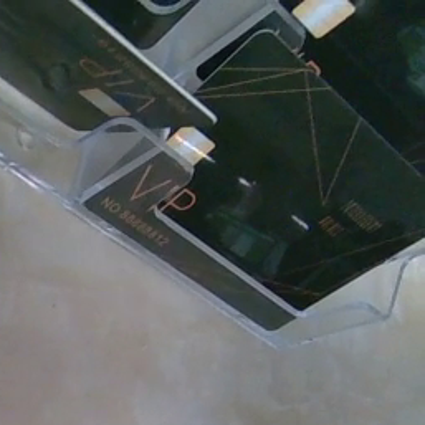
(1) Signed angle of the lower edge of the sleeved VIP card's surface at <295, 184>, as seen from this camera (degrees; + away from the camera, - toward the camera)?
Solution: 38
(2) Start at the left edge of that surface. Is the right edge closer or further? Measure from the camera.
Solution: further
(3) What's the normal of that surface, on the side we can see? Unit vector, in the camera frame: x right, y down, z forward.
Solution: (0.28, 0.59, -0.76)
